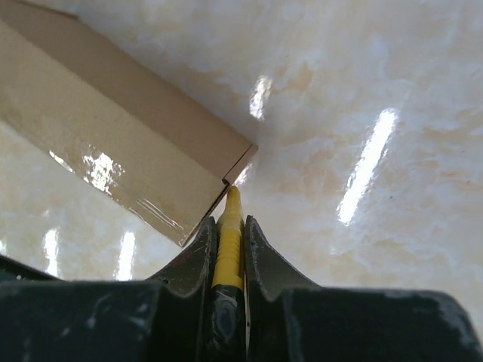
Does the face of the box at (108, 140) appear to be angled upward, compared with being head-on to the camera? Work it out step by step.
Normal (right, down, forward): (-0.18, 0.29, -0.94)
Result: no
